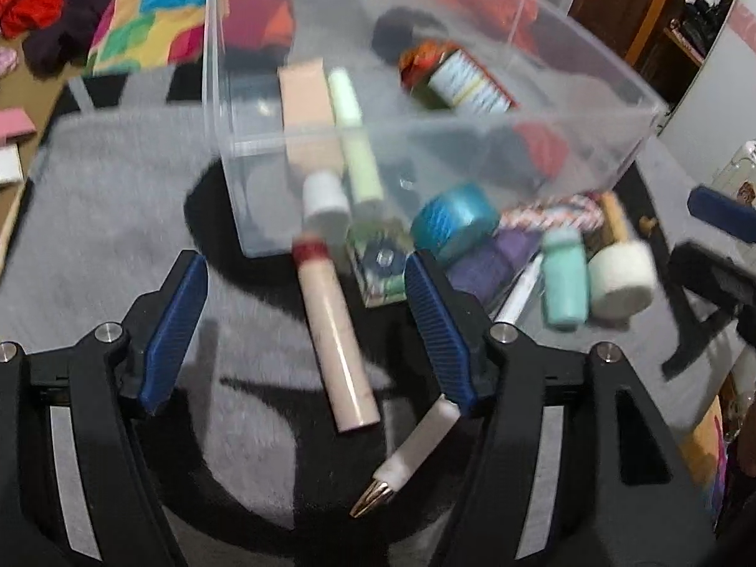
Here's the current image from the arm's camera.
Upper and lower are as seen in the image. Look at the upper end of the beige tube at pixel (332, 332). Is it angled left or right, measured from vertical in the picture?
left
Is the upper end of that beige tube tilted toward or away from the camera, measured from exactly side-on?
away
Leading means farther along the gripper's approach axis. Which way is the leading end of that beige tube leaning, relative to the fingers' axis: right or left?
left
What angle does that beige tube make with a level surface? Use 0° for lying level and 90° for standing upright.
1°
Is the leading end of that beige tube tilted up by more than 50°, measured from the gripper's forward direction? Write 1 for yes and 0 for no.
0
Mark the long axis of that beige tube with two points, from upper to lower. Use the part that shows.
(307, 235) and (358, 428)
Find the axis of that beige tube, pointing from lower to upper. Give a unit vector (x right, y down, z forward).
[-0.30, -0.86, 0.41]
